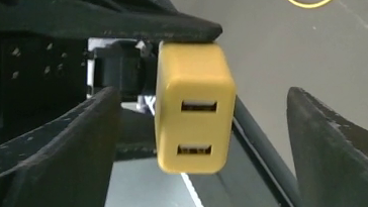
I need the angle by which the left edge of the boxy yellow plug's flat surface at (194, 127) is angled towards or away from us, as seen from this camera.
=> 2 degrees towards
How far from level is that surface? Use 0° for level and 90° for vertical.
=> 58 degrees
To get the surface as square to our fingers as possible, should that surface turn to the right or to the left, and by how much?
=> turn it 4 degrees left
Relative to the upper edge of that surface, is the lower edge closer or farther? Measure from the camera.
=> farther
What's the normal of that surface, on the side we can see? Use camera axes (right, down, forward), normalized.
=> [0.01, 0.45, -0.89]
